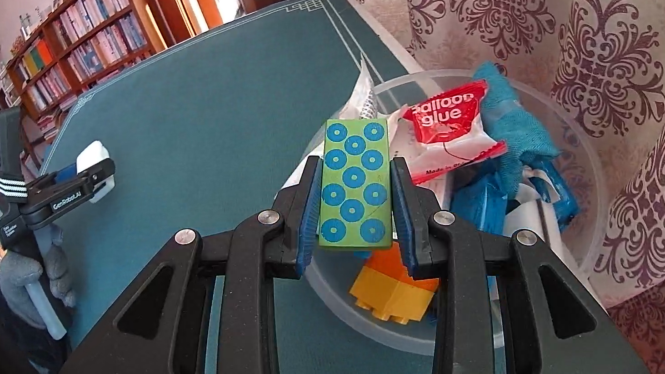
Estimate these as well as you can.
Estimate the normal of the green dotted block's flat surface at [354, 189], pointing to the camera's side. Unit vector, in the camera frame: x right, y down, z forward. [-0.13, -0.31, -0.94]
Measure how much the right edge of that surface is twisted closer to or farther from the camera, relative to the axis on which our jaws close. 4° closer to the camera
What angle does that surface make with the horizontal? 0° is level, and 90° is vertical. 13°
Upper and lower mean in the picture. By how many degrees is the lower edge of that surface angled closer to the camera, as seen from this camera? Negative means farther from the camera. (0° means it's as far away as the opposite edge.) 18
